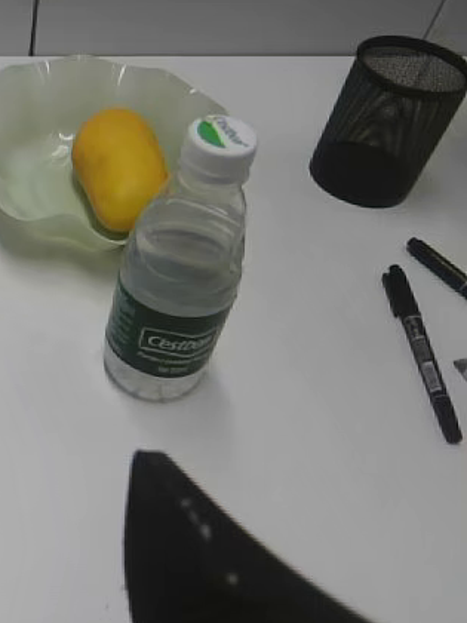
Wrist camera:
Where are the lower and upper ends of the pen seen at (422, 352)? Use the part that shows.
(455, 443) and (390, 266)
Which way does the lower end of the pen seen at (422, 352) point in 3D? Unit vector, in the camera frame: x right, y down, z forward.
x=0.11, y=0.75, z=-0.65
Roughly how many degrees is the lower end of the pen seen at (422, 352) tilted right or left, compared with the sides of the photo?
right by 20 degrees
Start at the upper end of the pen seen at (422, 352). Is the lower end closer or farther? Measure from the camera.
closer
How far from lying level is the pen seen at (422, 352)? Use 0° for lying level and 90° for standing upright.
1 degree
